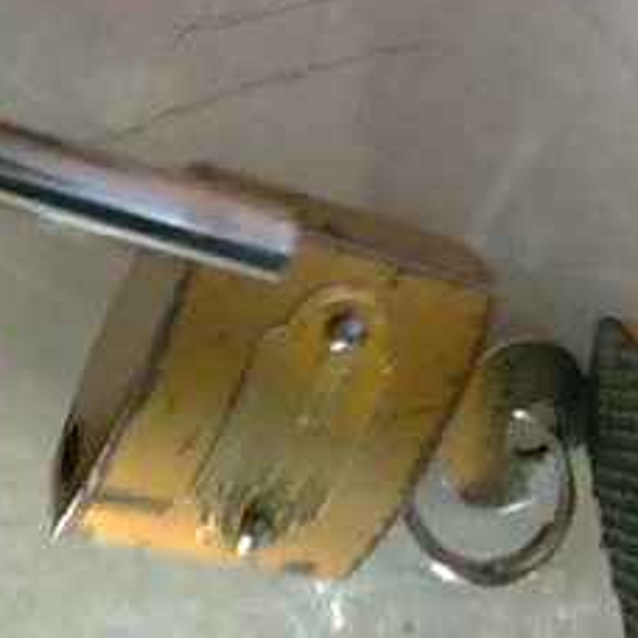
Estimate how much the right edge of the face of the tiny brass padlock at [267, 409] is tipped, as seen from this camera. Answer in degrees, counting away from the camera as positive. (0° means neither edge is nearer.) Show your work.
Normal (right, down, forward): (0.14, 0.51, -0.85)
Result: 7

